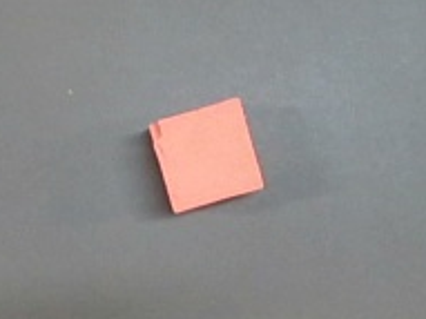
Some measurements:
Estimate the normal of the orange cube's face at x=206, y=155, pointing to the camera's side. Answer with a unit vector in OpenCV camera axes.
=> x=0.05, y=-0.04, z=-1.00
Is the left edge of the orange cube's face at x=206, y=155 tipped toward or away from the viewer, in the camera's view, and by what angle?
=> Toward the viewer by 2°.
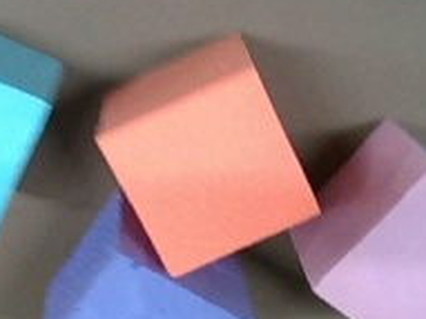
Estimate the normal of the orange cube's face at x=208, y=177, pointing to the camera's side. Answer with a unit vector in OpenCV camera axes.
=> x=0.07, y=0.35, z=-0.94
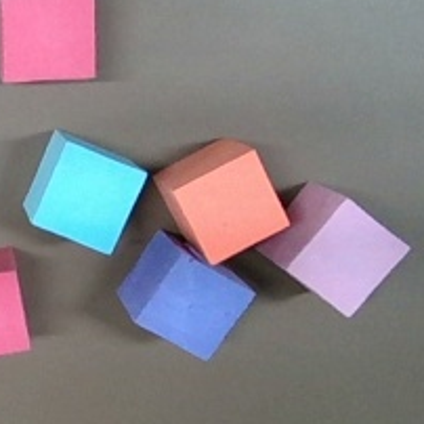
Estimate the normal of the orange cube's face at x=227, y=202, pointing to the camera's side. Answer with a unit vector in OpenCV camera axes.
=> x=0.29, y=0.22, z=-0.93
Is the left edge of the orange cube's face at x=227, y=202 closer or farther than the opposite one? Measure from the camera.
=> Closer.
